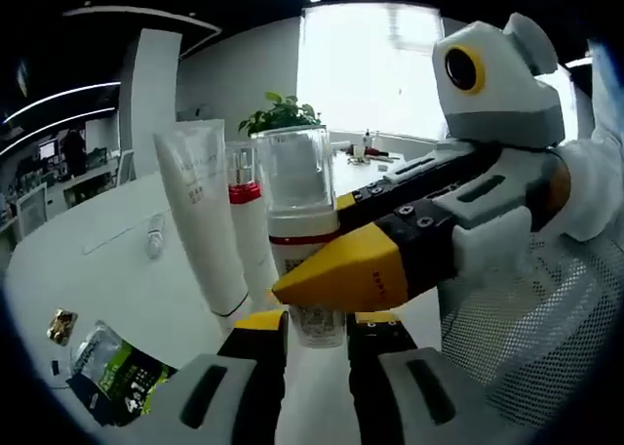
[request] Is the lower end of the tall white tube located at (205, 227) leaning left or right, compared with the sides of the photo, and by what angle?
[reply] right by 14 degrees
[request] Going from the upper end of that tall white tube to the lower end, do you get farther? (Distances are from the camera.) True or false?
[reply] true
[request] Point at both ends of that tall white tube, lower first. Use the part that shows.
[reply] (241, 328) and (188, 121)
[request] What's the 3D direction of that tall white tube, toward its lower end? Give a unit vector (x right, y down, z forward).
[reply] x=0.02, y=0.90, z=0.44
